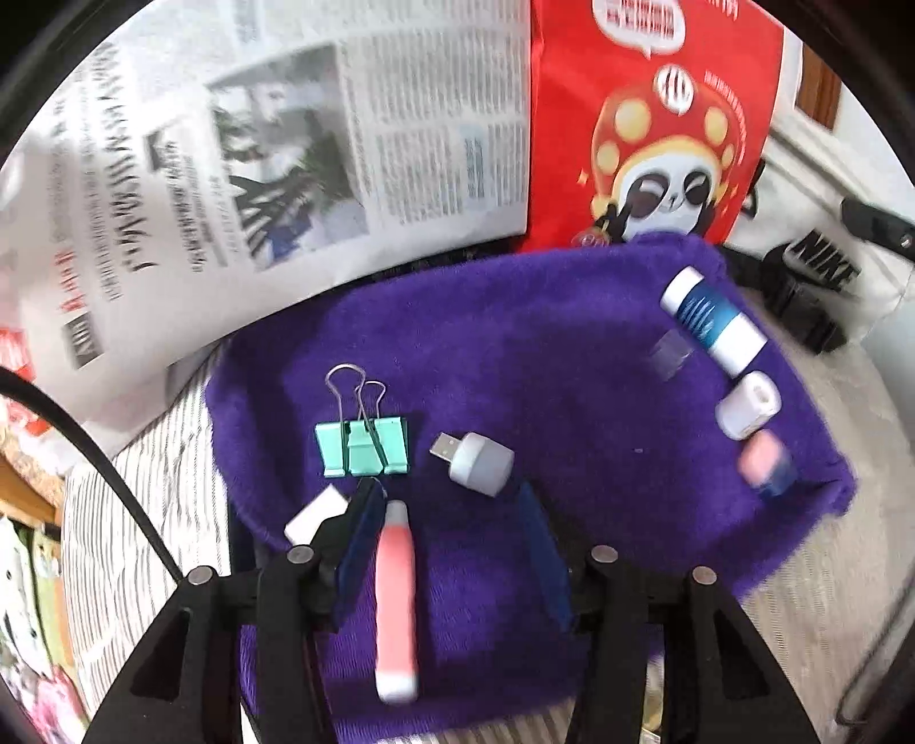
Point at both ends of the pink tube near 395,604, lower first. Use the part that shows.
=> 398,704 and 396,501
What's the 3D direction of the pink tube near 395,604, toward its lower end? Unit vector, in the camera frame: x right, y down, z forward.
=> x=0.05, y=0.78, z=-0.63
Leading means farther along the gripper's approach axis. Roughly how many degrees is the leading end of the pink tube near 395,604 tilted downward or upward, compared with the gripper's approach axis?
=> up by 40°
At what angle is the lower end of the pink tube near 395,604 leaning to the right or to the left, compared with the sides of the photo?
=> right by 1°
